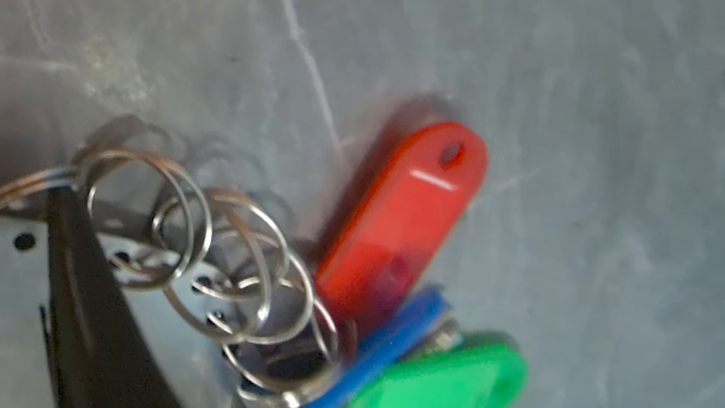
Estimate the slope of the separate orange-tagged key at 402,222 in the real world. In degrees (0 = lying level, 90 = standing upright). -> 1°
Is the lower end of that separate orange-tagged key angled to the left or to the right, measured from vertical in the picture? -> To the left
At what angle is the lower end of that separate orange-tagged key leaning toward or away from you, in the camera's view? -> 10° away from me
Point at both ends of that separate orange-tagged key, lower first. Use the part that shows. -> 337,317 and 466,127
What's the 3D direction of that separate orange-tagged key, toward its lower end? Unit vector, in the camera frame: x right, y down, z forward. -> x=-0.58, y=0.79, z=0.18
